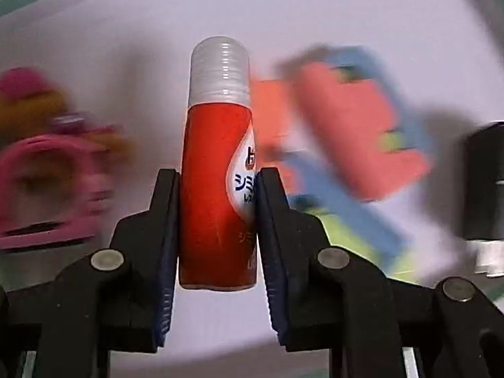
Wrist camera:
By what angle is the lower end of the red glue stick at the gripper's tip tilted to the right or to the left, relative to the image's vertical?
0 degrees

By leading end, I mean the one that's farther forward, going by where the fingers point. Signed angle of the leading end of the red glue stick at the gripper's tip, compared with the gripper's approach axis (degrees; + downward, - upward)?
-44

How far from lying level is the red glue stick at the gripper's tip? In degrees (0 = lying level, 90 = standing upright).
9 degrees

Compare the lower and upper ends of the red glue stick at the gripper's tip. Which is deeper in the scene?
Upper

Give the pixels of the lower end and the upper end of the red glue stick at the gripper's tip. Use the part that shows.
(218, 291) and (218, 37)

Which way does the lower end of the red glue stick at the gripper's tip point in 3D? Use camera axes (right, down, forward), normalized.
x=0.03, y=0.96, z=-0.27

